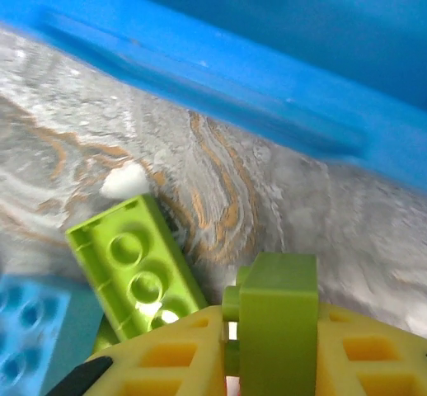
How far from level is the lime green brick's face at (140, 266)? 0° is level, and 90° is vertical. 2°
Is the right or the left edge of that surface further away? the left edge
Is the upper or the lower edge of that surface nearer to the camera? the upper edge
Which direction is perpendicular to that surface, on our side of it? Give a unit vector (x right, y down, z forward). (-0.19, 0.09, -0.98)
